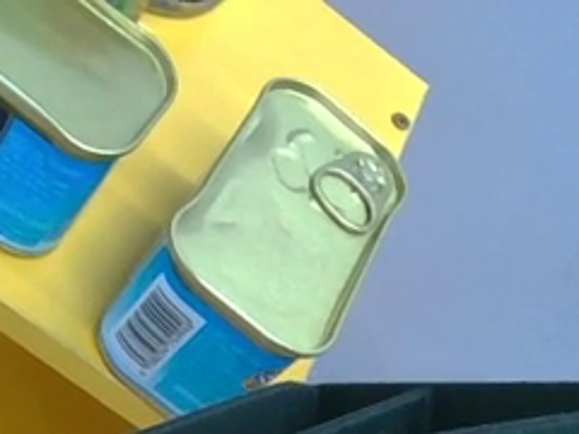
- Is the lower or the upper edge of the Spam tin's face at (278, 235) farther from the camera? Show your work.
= Normal (right, down, forward): x=0.58, y=-0.58, z=-0.57
Result: the upper edge
